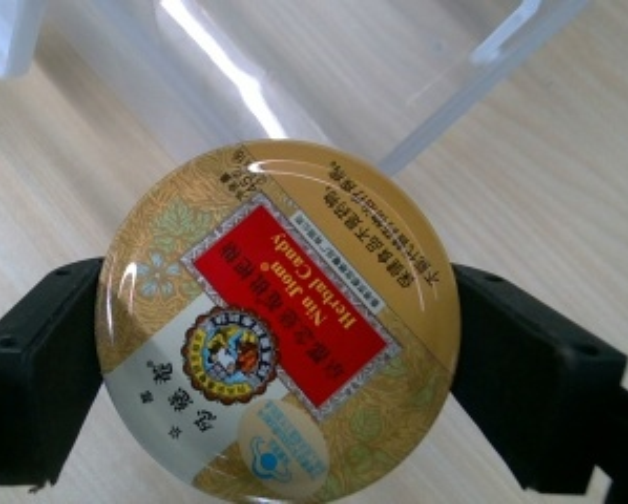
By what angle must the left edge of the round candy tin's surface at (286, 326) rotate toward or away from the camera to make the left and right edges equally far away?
turn it away from the camera by 6 deg
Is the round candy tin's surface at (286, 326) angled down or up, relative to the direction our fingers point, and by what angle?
up by 21 deg
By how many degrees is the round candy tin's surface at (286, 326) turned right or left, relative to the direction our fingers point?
left by 2 deg
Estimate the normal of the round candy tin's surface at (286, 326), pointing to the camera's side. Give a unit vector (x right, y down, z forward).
[0.17, -0.05, -0.98]
